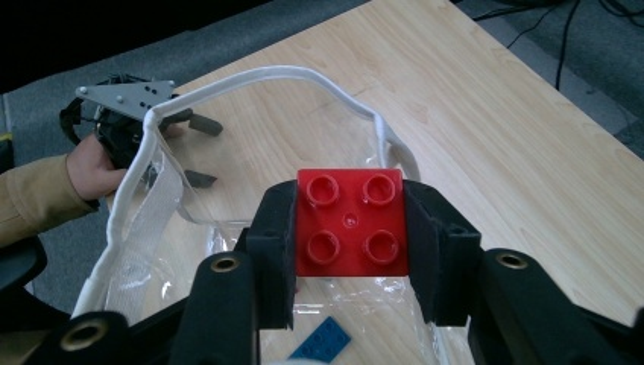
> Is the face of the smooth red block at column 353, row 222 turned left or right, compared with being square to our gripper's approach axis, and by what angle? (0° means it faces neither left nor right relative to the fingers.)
2° left.
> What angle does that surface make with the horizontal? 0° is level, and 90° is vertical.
14°.
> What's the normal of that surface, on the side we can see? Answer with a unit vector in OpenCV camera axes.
x=-0.02, y=-0.22, z=-0.98
